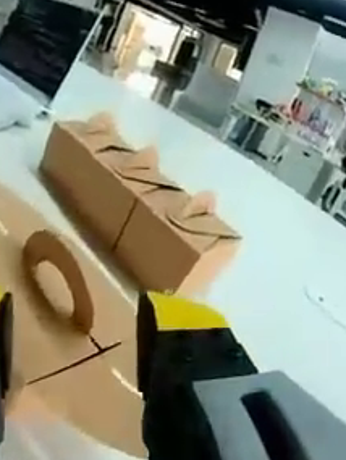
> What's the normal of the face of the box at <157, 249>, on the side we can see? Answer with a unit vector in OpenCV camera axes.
(-0.60, 0.12, -0.79)
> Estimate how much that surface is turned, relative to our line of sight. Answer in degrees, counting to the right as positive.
-40
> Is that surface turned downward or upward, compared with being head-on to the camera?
Down.
